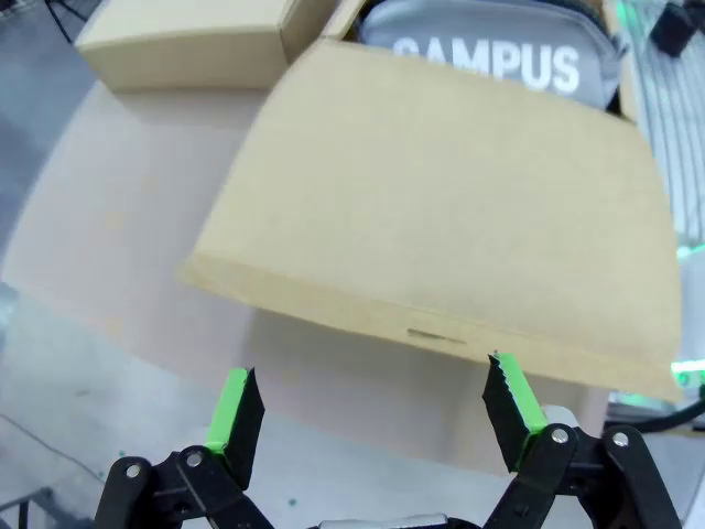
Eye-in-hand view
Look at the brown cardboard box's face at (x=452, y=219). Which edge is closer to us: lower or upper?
the lower edge

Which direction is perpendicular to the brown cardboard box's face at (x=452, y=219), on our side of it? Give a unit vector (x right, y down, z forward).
x=-0.05, y=-0.49, z=-0.87

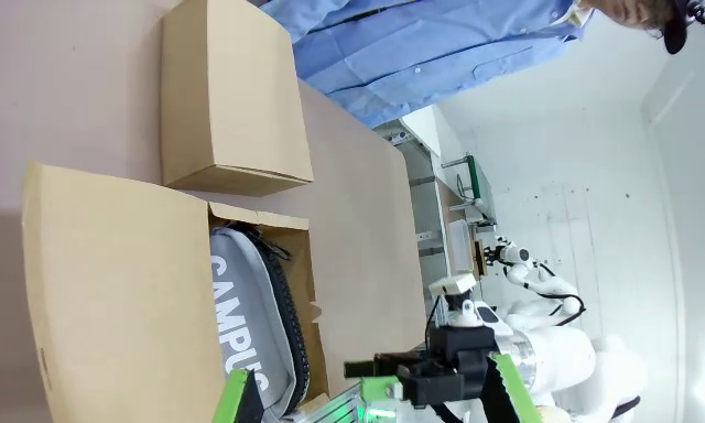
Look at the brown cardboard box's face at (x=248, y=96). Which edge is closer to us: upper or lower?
the lower edge

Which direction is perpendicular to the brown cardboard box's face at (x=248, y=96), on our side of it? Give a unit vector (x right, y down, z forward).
x=0.88, y=-0.19, z=-0.44

